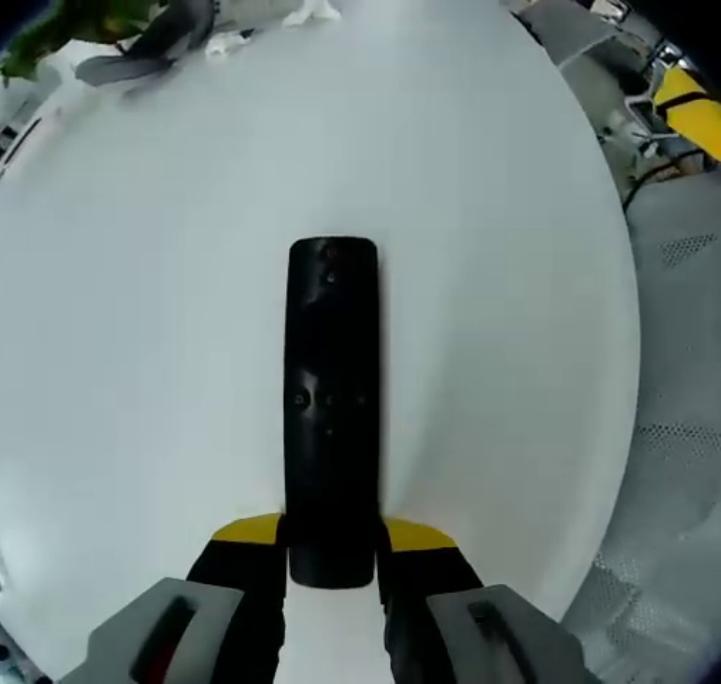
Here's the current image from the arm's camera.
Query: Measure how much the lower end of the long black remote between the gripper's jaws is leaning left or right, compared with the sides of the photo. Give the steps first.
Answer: Ends: lower [335, 588]; upper [330, 237]
Result: Right by 1°.
